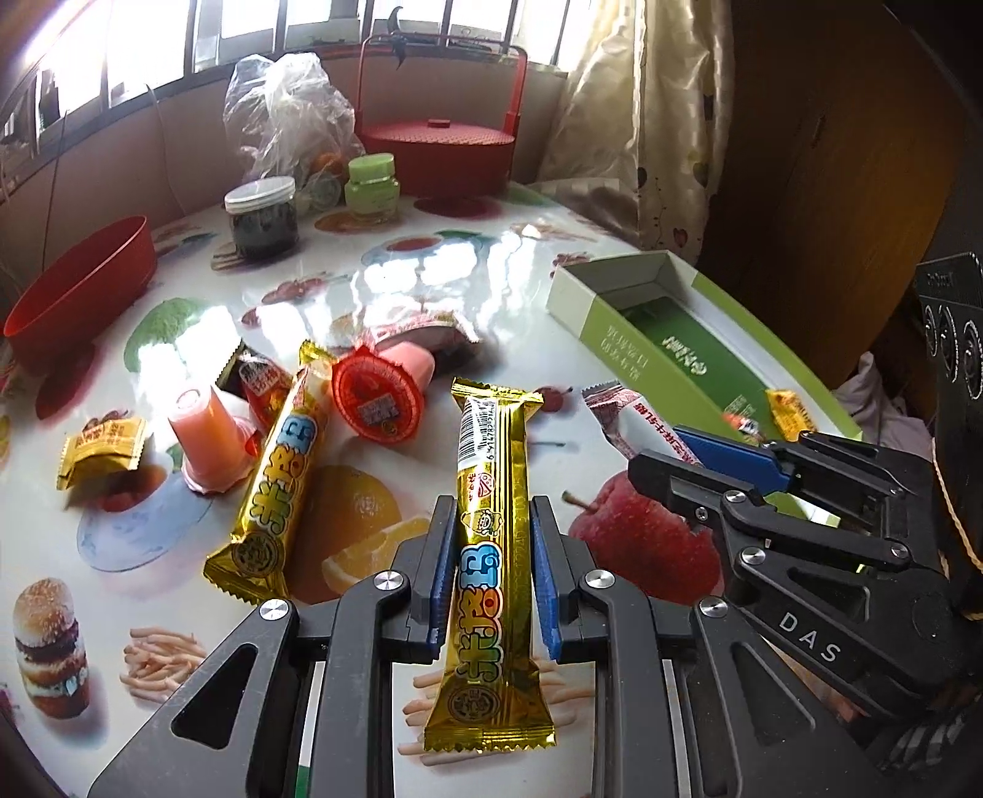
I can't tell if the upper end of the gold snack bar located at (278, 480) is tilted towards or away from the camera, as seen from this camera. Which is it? Away.
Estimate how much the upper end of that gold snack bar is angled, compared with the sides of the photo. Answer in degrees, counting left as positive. -18
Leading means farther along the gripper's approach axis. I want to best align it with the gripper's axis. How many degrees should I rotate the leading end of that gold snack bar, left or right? Turn it left by 3°.
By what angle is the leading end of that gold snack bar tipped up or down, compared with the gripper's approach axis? Up by 37°.
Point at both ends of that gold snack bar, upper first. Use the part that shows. (323, 362) and (246, 601)
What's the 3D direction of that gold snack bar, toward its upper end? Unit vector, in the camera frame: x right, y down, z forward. x=0.04, y=-0.77, z=0.64
